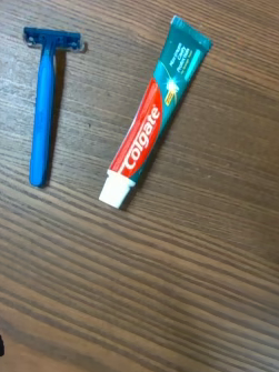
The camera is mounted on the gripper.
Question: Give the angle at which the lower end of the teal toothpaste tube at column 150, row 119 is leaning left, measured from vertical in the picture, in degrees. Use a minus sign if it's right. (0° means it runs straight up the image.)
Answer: 26

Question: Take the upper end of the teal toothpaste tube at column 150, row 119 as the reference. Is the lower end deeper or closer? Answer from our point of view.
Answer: Closer.

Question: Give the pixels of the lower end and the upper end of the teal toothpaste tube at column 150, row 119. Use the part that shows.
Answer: column 109, row 204 and column 196, row 26

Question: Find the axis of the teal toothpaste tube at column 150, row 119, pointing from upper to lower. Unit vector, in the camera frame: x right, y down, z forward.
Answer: x=-0.43, y=0.90, z=-0.09

